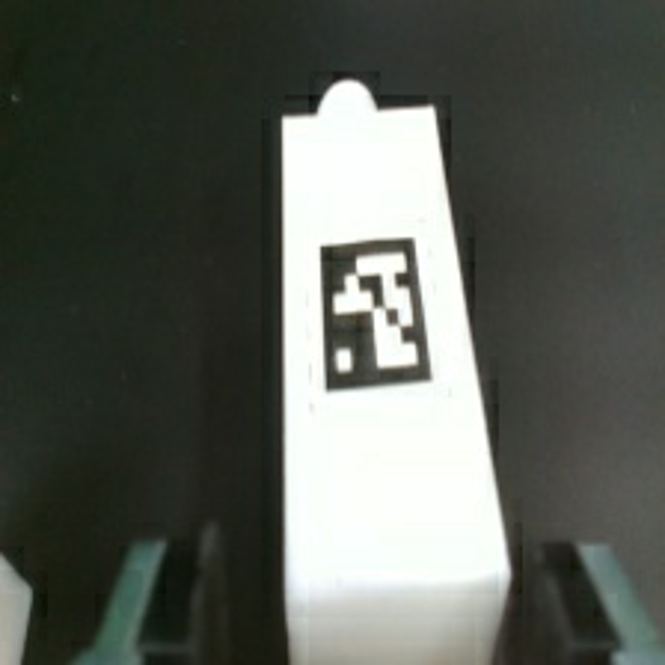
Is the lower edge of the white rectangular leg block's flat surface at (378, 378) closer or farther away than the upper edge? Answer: closer
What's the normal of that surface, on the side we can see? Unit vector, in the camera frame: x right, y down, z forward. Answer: x=-0.01, y=-0.60, z=-0.80
